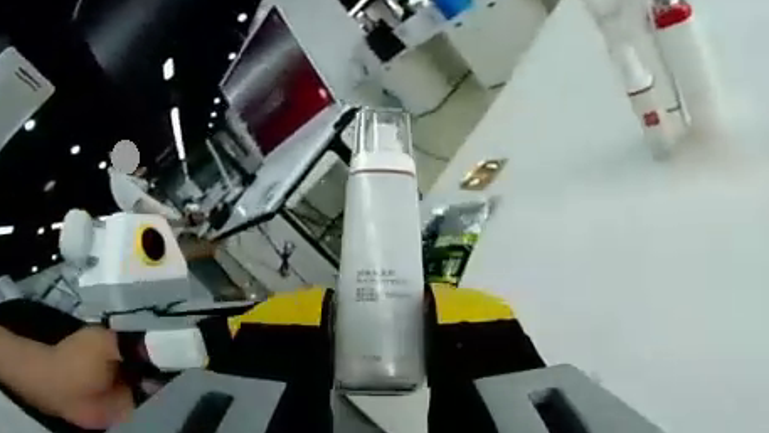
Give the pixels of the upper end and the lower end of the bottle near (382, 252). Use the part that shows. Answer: (385, 108) and (378, 393)
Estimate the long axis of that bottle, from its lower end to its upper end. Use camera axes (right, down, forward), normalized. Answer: [0.02, -0.86, 0.51]
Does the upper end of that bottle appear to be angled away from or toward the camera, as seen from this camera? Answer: Away from the camera.
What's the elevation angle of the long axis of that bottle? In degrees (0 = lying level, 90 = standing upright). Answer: 23 degrees.
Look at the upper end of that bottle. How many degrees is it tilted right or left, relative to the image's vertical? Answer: 1 degree right.
